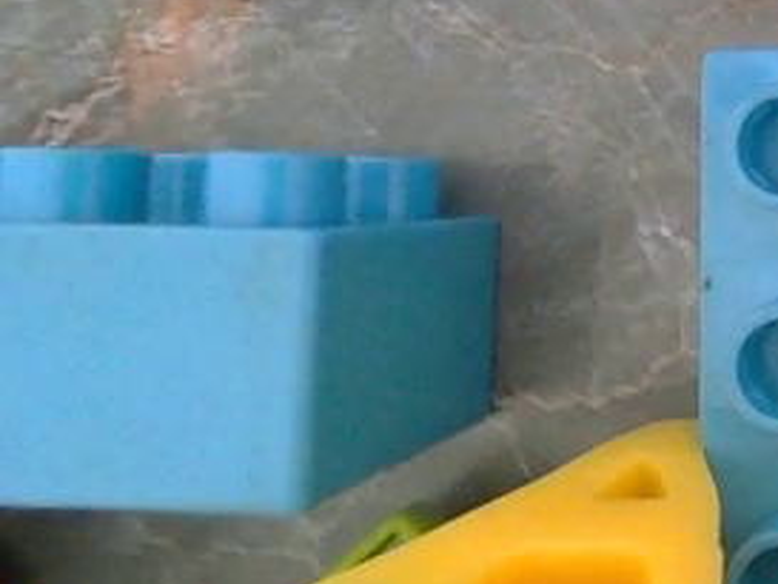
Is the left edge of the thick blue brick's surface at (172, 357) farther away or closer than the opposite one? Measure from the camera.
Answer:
Farther away.
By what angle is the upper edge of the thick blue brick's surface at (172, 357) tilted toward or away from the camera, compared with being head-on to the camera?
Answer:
Toward the camera by 7 degrees.
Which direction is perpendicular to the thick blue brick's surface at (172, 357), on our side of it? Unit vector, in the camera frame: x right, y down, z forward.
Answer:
[-0.44, 0.07, -0.89]
